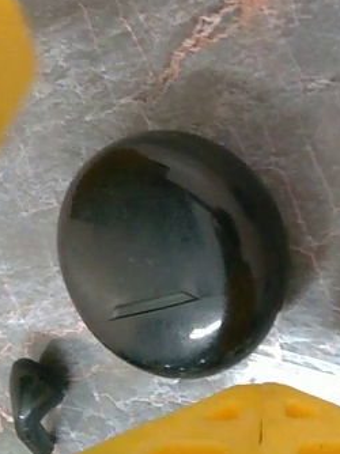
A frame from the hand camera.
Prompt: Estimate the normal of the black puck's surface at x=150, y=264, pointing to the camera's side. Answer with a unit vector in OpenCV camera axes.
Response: x=-0.54, y=0.21, z=-0.81

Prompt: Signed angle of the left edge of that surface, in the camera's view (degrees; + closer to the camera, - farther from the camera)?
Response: -36

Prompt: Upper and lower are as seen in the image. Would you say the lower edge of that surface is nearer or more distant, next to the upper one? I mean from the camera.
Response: More distant.

